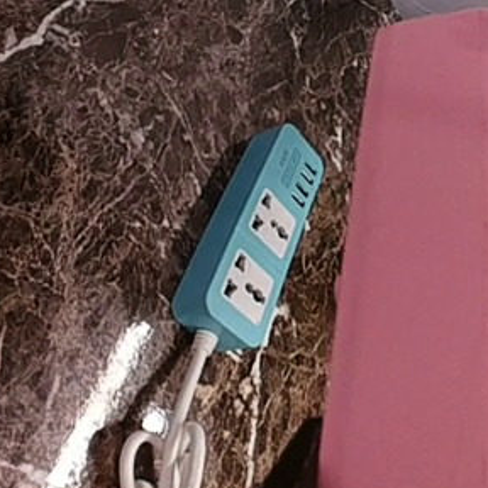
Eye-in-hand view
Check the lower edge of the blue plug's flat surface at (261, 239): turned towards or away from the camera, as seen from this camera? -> towards the camera
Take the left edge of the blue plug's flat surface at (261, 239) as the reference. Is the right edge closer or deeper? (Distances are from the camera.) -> deeper
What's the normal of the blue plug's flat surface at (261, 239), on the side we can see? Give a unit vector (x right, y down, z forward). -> x=0.68, y=-0.19, z=-0.70
